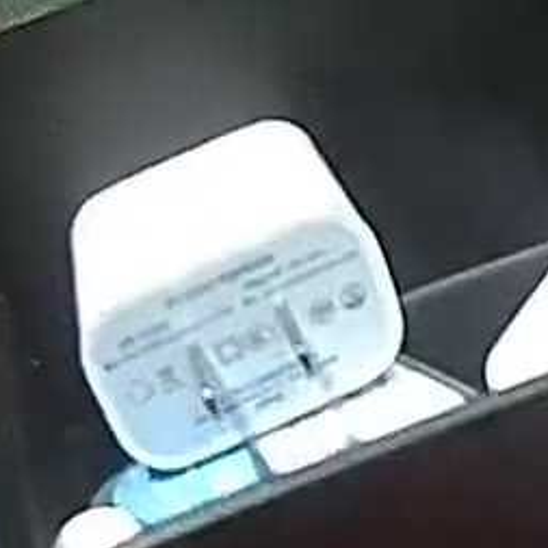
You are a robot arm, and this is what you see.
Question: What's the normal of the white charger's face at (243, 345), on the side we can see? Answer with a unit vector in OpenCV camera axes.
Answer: (0.16, 0.34, -0.93)

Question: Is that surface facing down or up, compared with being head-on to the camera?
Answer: Down

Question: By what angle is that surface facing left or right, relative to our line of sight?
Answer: 9 degrees right

